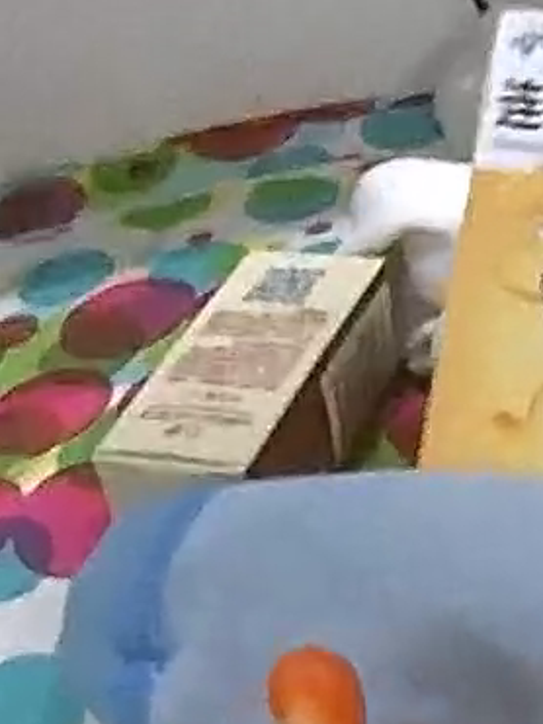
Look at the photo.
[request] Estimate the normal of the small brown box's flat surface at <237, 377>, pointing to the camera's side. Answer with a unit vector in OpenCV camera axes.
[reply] x=-0.19, y=-0.79, z=-0.58
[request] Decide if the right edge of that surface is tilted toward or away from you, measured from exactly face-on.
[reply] toward
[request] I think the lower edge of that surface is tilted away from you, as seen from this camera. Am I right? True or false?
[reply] false
